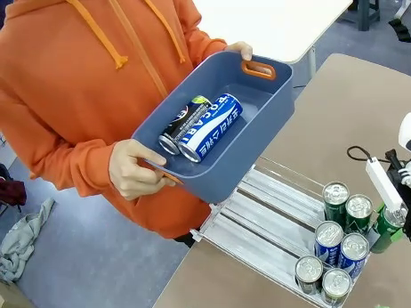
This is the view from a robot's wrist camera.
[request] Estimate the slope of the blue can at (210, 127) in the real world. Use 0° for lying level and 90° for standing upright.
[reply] 1°
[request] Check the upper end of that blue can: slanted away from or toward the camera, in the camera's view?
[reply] Away
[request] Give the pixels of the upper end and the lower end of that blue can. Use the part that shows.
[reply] (237, 99) and (185, 156)
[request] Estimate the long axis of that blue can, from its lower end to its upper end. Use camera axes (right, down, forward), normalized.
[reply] [0.61, -0.72, 0.33]
